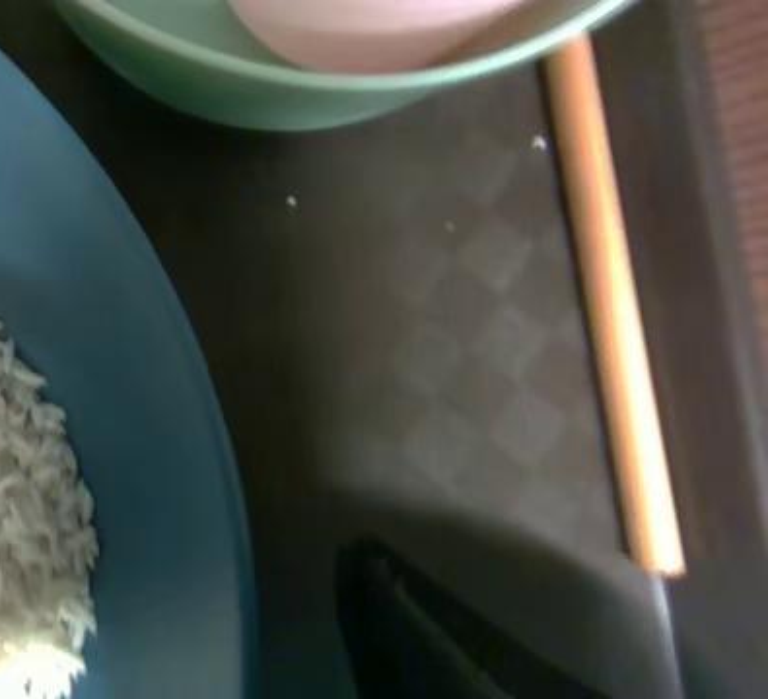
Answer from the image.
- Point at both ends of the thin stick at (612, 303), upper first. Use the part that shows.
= (564, 43) and (660, 572)
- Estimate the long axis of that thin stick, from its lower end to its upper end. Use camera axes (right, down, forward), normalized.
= x=-0.17, y=-0.98, z=-0.05
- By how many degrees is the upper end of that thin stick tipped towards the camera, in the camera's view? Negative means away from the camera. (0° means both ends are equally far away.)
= 2
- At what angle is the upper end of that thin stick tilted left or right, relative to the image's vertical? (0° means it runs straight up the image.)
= 10° left
